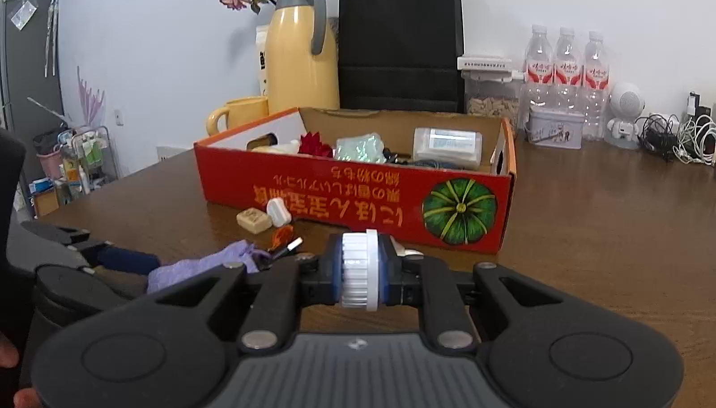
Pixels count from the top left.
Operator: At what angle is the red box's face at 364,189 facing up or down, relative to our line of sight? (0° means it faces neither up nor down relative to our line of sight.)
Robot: 27° down
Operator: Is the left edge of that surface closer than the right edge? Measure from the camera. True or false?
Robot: false
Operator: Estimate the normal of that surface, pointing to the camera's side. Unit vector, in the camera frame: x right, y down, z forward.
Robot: [-0.38, 0.46, -0.80]
